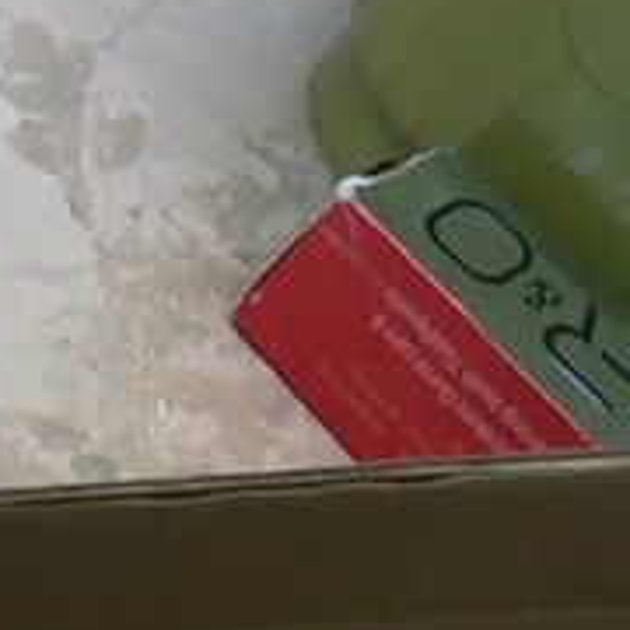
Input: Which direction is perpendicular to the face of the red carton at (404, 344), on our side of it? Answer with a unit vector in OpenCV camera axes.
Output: [-0.44, 0.22, -0.87]
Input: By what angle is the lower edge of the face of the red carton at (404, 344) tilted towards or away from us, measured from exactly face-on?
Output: 14° away from us
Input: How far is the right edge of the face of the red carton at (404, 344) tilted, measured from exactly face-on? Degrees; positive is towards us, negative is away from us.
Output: 25
